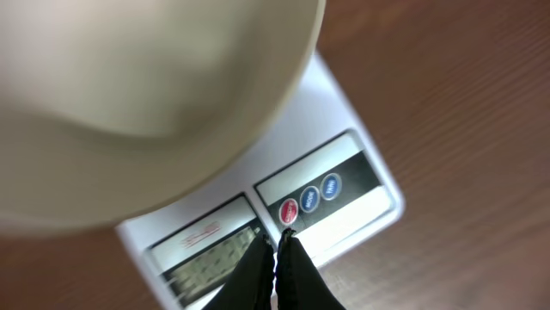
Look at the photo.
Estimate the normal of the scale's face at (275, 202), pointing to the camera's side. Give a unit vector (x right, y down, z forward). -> x=0.03, y=-0.01, z=-1.00
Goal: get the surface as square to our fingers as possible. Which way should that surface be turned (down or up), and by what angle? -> turn it down by 26 degrees
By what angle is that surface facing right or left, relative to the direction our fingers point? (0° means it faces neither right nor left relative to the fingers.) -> right by 2 degrees
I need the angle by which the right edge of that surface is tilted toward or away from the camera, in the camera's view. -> away from the camera by 2 degrees
